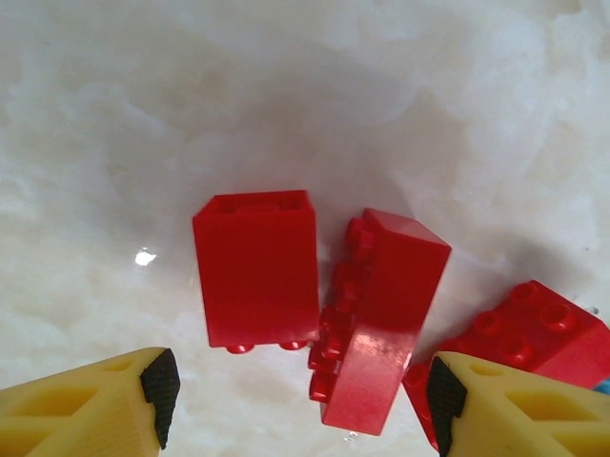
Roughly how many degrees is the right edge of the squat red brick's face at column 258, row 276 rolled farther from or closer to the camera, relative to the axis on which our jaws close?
farther by 3 degrees

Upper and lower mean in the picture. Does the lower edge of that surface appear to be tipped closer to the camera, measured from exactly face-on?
no

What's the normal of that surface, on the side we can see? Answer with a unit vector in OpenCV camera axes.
[0.07, 0.28, -0.96]

